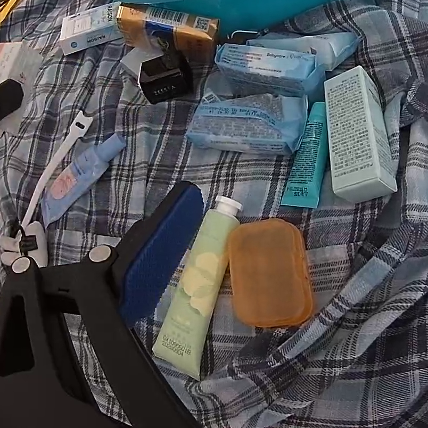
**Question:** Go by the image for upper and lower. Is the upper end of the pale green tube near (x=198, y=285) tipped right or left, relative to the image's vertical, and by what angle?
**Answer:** Right by 17 degrees

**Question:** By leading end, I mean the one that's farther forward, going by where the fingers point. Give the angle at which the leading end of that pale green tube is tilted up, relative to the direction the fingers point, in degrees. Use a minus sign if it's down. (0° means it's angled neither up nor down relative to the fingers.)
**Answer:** 41

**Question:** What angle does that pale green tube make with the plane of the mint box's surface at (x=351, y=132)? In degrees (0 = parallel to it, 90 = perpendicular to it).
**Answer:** 4 degrees

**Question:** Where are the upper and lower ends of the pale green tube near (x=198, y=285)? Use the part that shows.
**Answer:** (x=227, y=197) and (x=174, y=372)

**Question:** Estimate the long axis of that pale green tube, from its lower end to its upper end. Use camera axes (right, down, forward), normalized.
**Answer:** [0.35, -0.93, 0.10]

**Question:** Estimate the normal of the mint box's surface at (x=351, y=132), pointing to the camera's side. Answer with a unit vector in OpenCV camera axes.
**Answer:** [-0.75, -0.28, -0.61]

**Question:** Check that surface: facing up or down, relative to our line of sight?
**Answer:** Up

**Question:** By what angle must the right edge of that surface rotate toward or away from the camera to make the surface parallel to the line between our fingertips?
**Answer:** Turn it away from the camera by 31 degrees

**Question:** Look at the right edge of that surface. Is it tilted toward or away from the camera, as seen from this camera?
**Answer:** Toward

